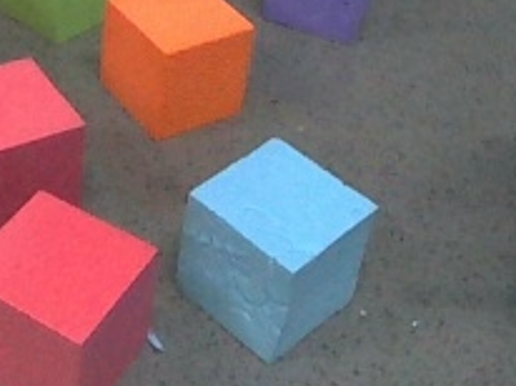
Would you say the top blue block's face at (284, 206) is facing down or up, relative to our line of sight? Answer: up
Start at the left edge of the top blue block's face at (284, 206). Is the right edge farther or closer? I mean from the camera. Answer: farther
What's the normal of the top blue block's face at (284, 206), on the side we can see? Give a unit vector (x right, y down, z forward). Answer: [0.17, -0.73, -0.66]
